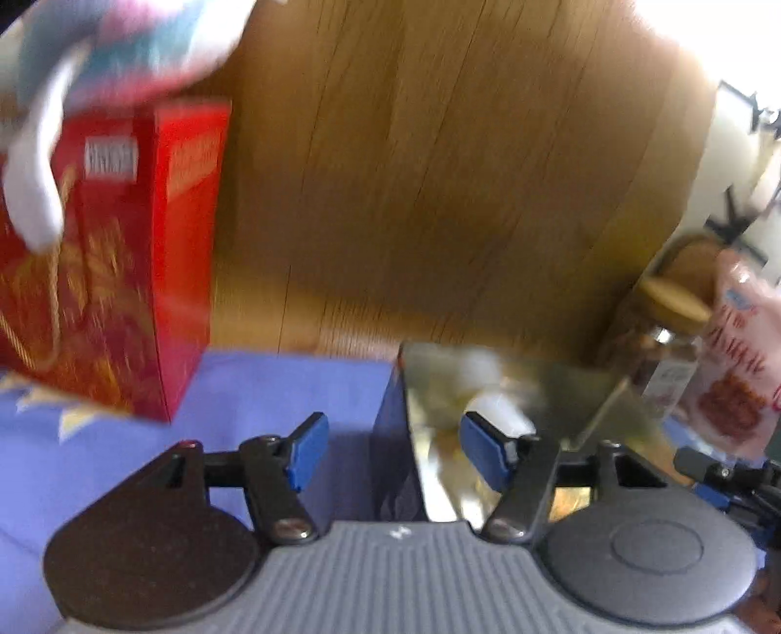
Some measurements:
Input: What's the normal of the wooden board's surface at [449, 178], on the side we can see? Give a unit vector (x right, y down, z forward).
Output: (0.07, 0.60, -0.80)
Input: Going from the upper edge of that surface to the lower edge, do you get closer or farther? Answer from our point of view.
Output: farther
